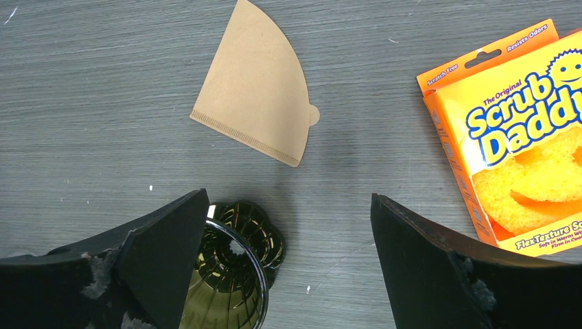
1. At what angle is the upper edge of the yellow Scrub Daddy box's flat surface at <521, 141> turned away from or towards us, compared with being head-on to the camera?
towards us by 2°
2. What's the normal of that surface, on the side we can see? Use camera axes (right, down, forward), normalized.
x=-0.19, y=0.09, z=-0.98
